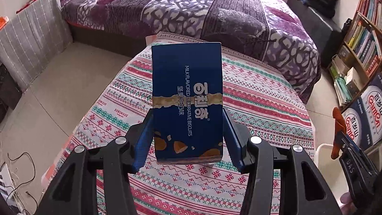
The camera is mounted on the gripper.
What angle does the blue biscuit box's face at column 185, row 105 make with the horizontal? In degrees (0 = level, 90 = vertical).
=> 40 degrees
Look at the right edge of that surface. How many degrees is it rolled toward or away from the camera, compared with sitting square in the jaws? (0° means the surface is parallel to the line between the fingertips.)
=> toward the camera by 1 degree
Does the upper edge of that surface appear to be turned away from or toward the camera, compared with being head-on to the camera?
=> toward the camera
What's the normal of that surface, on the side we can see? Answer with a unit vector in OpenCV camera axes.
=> [0.01, 0.17, -0.99]
